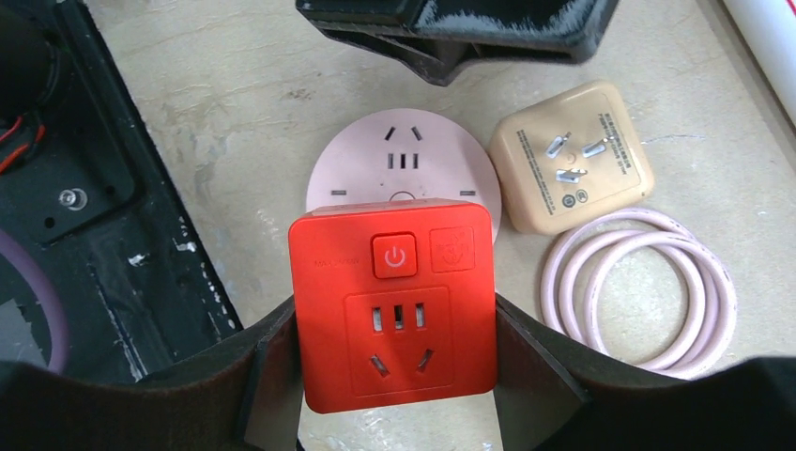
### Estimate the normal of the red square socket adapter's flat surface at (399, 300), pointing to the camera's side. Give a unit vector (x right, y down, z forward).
[0.00, -0.18, -0.98]

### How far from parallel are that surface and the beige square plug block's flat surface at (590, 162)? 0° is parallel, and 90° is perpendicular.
12 deg

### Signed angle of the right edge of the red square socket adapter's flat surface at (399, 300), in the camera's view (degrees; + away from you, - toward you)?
0

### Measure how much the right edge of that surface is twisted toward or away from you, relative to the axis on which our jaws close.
1 deg away from me

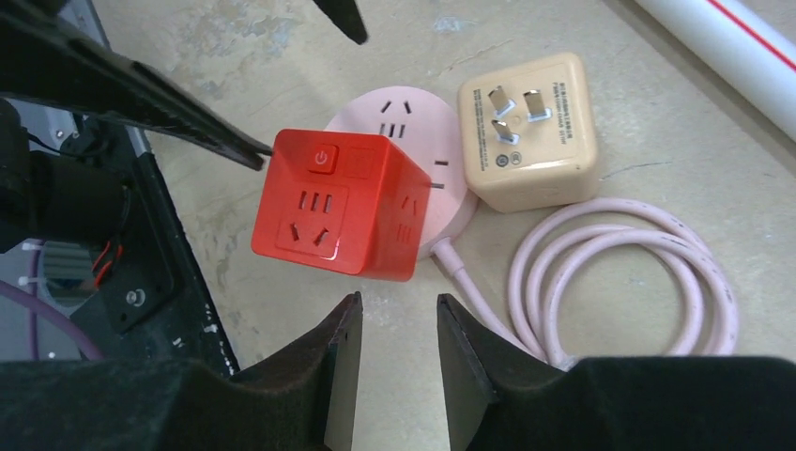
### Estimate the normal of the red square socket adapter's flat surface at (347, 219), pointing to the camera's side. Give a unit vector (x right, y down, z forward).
[-0.36, -0.17, -0.92]

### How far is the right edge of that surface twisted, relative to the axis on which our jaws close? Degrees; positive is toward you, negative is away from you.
20

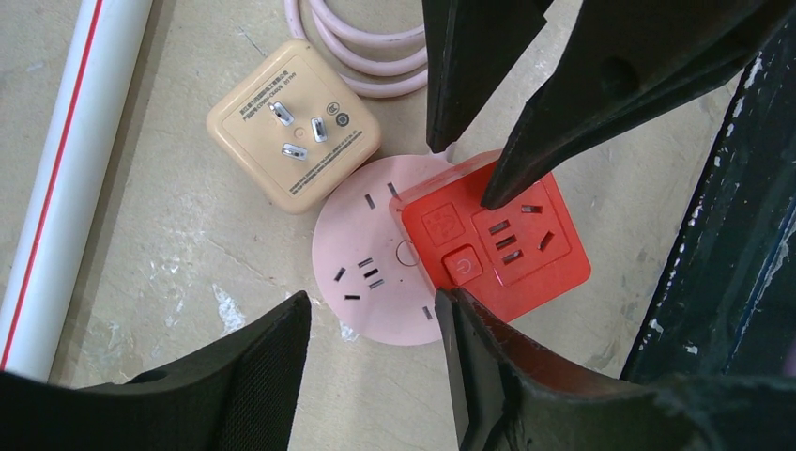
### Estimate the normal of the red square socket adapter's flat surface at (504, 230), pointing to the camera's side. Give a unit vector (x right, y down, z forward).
[0.09, 0.10, -0.99]

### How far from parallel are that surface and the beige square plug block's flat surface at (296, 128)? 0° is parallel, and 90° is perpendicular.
4 deg

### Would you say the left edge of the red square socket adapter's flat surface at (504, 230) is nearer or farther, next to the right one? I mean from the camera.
nearer

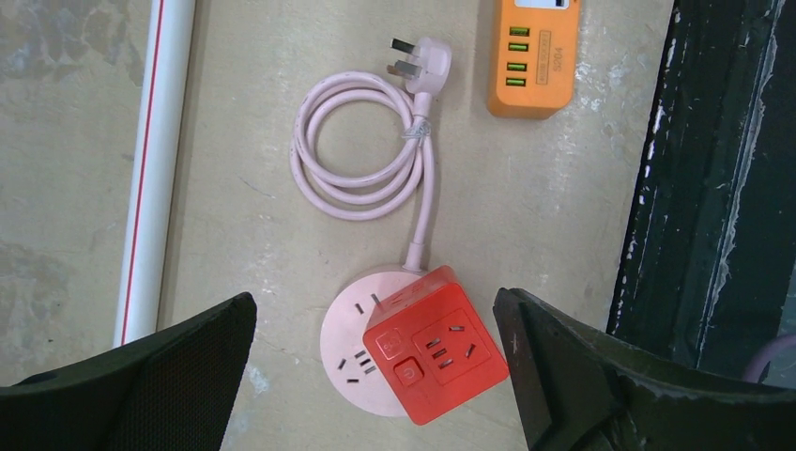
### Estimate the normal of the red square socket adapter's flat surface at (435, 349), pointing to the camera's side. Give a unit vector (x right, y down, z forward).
[-0.04, 0.05, -1.00]

